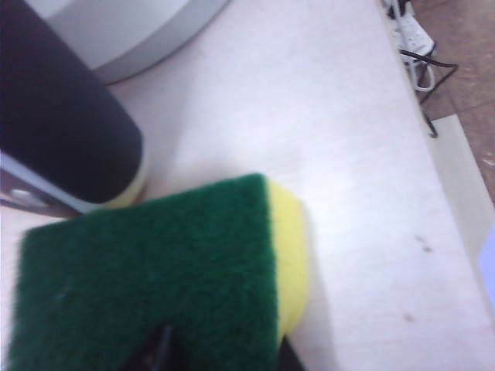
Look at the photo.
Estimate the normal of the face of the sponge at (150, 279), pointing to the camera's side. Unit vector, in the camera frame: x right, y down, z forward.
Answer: [-0.40, -0.32, -0.86]
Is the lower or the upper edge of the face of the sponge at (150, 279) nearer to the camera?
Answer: Lower
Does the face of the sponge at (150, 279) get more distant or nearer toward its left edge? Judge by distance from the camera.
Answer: More distant
